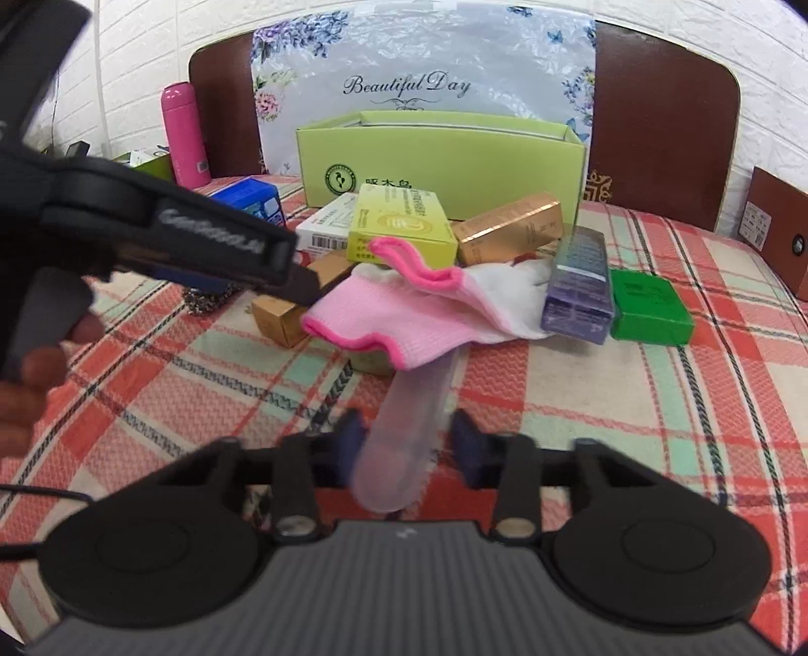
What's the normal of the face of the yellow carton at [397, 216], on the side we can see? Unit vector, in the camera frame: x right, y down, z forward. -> x=0.14, y=-0.81, z=-0.57
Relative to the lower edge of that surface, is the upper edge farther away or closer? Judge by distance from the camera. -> Farther away.
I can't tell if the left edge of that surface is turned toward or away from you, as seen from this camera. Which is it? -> Toward.
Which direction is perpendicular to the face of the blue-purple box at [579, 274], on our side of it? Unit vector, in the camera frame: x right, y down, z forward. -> x=0.03, y=-0.81, z=-0.58
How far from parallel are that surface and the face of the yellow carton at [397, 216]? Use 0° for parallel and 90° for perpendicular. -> 6°.
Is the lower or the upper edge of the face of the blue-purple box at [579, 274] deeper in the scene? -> Upper.
